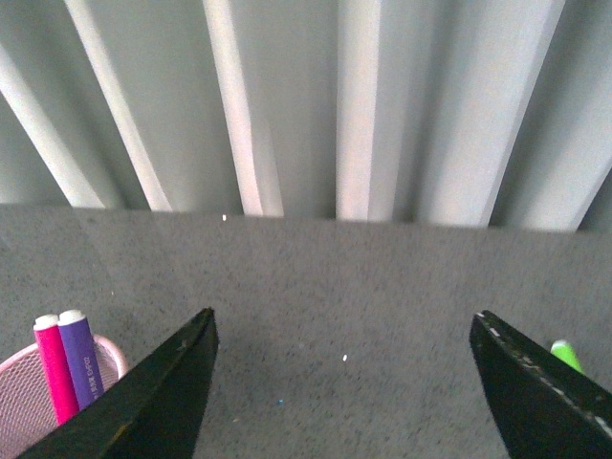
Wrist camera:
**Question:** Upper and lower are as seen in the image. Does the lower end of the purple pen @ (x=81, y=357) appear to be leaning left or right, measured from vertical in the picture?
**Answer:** Right.

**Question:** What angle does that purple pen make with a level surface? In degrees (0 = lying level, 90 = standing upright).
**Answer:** 54°.

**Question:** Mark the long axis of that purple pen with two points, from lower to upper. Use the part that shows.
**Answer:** (x=92, y=405) and (x=70, y=310)

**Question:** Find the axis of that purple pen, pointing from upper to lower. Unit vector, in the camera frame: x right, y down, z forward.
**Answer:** [0.19, 0.98, 0.05]

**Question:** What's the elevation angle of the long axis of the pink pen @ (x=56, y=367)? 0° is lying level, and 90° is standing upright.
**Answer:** 56°.

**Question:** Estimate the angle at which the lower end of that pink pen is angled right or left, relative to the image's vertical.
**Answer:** 14° right.

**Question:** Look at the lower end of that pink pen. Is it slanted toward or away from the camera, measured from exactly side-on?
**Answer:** Away.

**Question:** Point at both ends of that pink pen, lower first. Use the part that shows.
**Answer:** (x=69, y=420) and (x=43, y=315)

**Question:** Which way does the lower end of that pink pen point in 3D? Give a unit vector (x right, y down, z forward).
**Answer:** [0.17, 0.98, 0.09]

